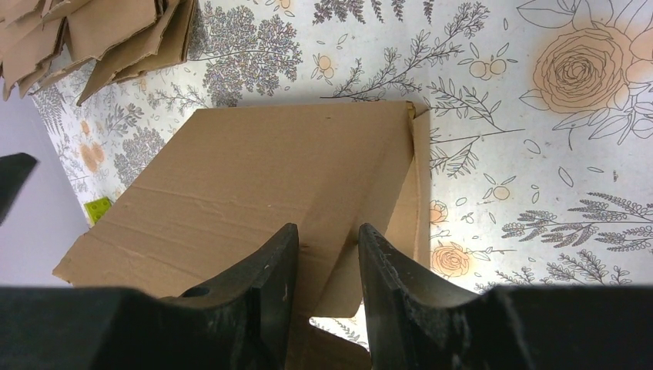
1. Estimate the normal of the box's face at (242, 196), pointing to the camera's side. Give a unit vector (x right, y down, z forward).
(-0.37, -0.63, -0.68)
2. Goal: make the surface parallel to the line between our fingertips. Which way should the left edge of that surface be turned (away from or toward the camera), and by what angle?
Turn it toward the camera by 20 deg
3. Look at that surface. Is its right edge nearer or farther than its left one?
Nearer
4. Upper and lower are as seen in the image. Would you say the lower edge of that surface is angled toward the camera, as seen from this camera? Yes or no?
Yes
